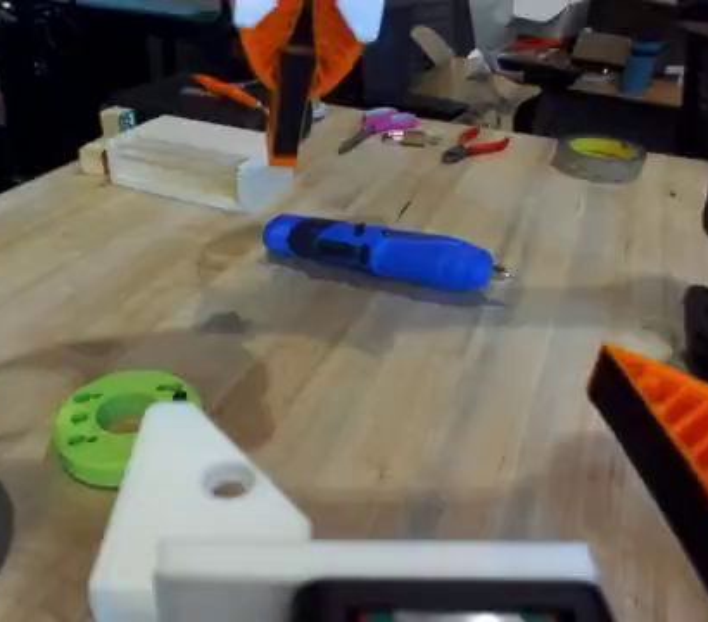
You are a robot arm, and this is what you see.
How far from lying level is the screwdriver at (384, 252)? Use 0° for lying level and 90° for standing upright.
2°
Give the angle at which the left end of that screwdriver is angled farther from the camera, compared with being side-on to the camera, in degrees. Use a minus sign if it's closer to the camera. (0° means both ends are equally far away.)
16
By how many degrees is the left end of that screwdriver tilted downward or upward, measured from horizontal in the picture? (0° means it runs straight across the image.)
11° up
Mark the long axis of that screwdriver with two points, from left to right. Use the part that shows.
(263, 229) and (510, 276)
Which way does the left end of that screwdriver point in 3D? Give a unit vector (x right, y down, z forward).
(-0.93, -0.21, 0.29)
